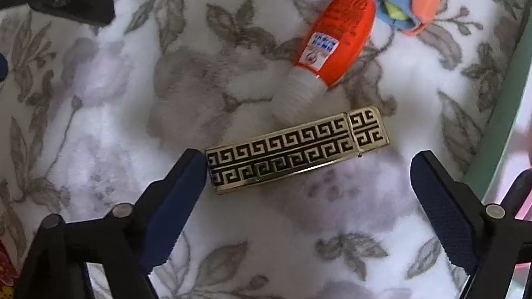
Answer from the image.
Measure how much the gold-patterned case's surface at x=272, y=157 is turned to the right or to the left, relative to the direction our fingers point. 3° right.
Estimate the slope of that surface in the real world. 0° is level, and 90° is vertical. 2°.
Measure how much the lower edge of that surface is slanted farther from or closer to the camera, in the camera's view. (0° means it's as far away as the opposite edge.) 5° closer.
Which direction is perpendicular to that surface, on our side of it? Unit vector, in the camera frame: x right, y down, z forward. x=-0.09, y=-0.12, z=-0.99
